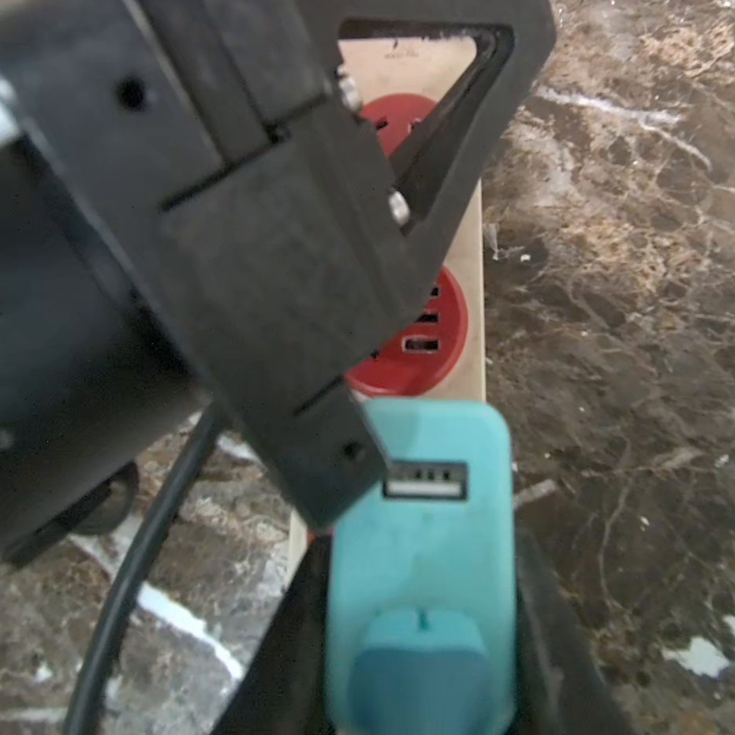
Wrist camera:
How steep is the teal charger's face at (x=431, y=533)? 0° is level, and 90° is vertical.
6 deg
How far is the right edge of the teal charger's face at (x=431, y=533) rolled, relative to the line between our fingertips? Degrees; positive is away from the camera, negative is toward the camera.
0
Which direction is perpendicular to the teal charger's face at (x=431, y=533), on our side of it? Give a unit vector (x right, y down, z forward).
[-0.09, -0.13, -0.99]
